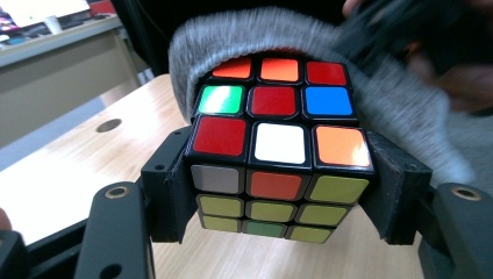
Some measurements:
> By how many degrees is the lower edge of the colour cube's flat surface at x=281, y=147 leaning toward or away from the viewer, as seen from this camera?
33 deg toward the viewer
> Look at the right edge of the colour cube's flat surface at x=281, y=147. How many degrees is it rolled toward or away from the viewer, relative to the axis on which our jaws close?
2 deg toward the viewer
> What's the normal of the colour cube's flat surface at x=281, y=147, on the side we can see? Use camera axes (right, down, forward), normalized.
[-0.02, -0.57, -0.82]
